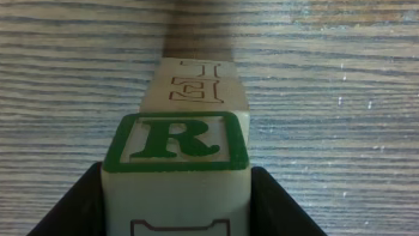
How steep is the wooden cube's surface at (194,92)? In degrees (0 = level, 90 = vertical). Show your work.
Normal (right, down, forward): x=0.06, y=-0.94, z=-0.35
Up: x=0.01, y=0.39, z=-0.92
Result: 88 deg

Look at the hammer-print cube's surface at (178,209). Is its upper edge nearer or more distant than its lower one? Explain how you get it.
Normal (right, down, forward): x=0.05, y=0.33, z=-0.94
Result: Nearer

